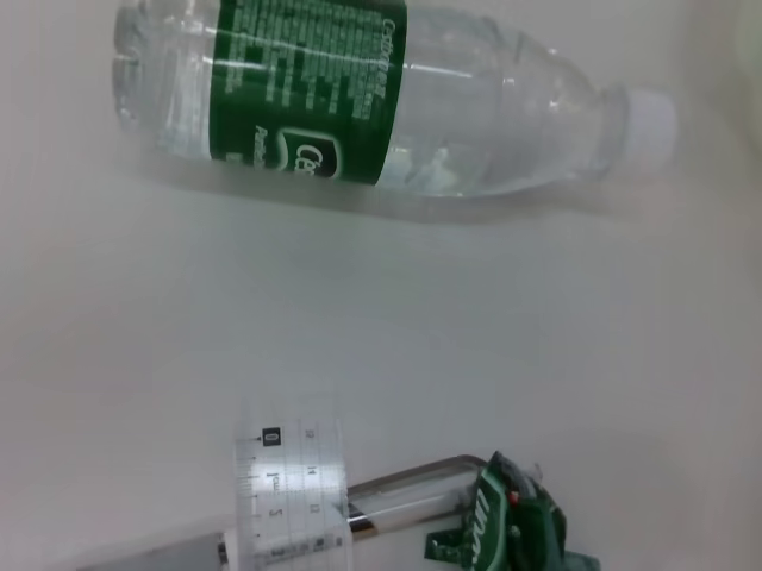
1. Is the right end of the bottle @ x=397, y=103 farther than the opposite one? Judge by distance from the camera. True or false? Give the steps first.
Ends: right x=676, y=137; left x=113, y=65
Axis, left to right (right, down, forward): (0.97, 0.06, 0.25)
Result: true
